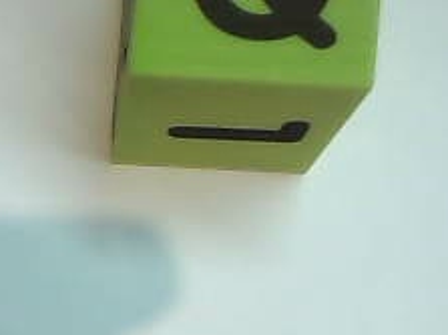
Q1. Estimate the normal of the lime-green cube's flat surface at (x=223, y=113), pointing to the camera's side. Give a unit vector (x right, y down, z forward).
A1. x=-0.05, y=0.94, z=-0.35

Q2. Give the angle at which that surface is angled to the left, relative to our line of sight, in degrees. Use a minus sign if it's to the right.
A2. 6

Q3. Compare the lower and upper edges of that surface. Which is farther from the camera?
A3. The lower edge.

